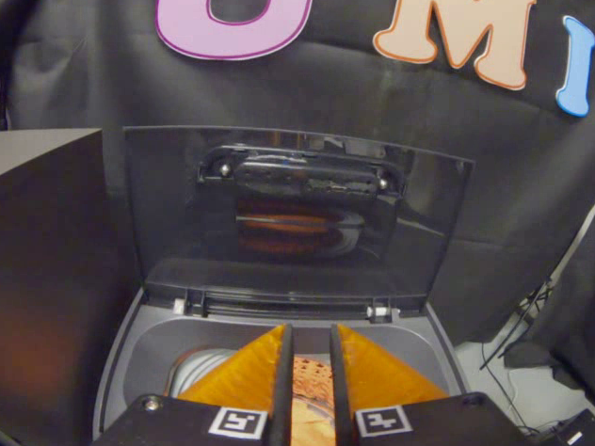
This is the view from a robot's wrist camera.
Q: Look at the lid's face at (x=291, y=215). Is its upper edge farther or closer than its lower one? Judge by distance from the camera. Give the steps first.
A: Normal (right, down, forward): [0.05, 0.47, -0.88]
Result: Closer
